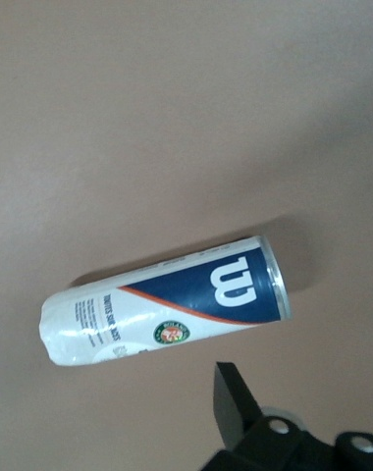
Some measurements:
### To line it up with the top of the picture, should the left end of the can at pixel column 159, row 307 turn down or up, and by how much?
Turn it up by 14°

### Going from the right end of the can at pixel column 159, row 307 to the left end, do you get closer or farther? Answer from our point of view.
Farther

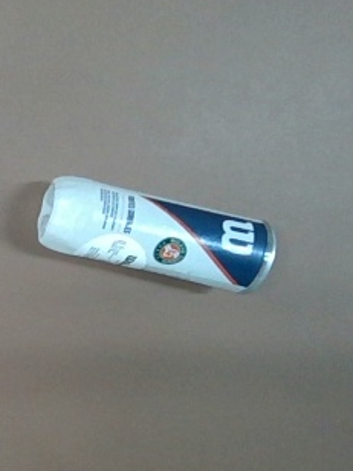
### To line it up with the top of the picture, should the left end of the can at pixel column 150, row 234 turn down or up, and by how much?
Turn it down by 14°

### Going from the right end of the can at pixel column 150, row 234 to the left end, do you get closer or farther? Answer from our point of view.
Closer

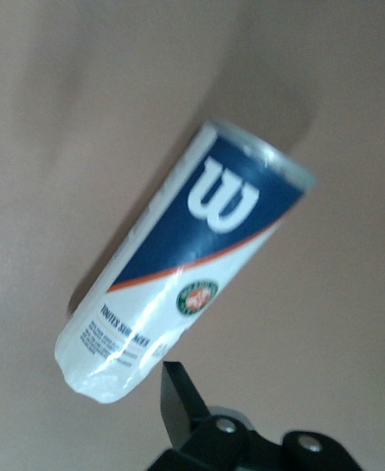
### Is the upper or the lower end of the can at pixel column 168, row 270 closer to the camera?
The upper end

